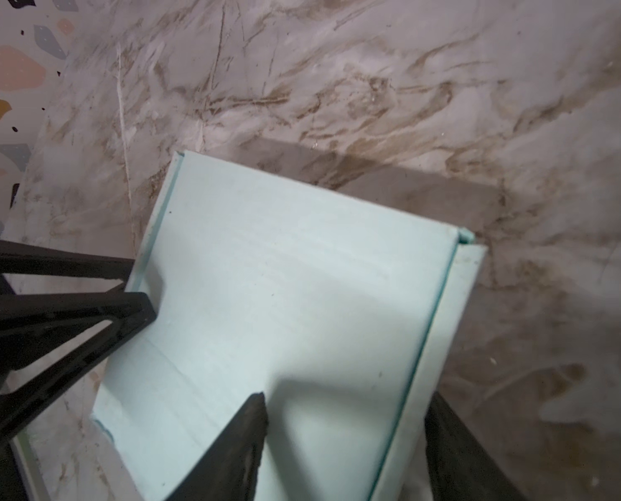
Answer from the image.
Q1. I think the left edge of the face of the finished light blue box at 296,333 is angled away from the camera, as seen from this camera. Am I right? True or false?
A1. True.

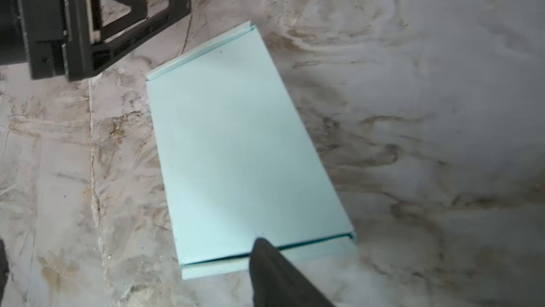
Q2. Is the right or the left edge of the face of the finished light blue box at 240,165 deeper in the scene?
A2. Left.

